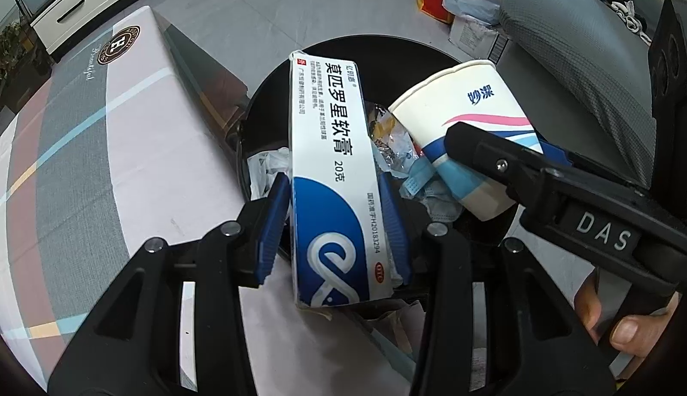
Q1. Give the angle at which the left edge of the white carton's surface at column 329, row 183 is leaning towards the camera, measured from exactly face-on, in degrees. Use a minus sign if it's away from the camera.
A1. 16

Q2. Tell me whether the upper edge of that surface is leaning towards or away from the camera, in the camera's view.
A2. Away

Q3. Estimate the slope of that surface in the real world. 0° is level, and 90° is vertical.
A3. 16°

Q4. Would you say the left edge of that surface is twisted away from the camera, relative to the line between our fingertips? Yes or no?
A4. No

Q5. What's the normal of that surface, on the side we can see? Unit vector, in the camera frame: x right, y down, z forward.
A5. (0.31, -0.27, -0.91)

